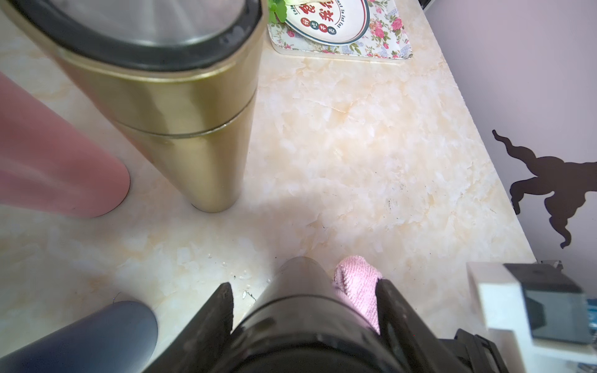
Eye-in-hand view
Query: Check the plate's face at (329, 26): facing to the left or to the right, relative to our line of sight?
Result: right
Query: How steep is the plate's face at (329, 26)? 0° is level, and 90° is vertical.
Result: 2 deg
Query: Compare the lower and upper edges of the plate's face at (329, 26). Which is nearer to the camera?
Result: lower
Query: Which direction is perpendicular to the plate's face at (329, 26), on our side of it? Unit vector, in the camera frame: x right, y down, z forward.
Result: x=0.28, y=-0.26, z=-0.93
